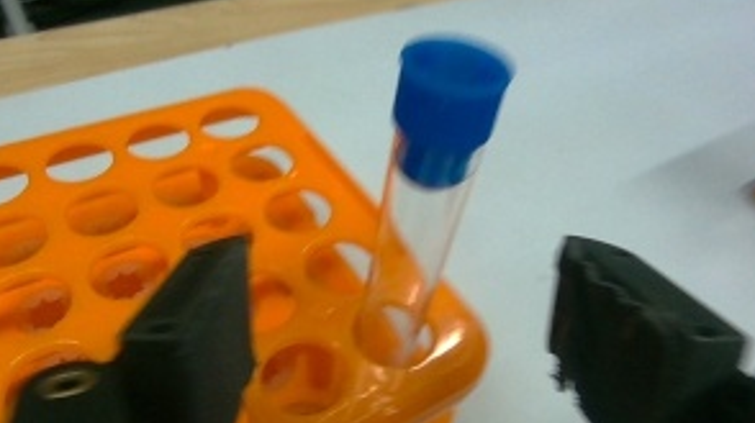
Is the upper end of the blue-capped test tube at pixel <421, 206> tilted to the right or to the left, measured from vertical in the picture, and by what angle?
15 deg to the right
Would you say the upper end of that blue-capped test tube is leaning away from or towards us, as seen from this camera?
towards us
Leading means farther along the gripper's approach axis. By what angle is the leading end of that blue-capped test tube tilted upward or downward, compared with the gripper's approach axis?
58 deg downward
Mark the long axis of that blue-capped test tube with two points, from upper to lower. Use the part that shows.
<465, 39> and <380, 363>
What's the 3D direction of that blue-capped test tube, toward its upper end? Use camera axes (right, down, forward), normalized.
(0.12, -0.70, -0.70)
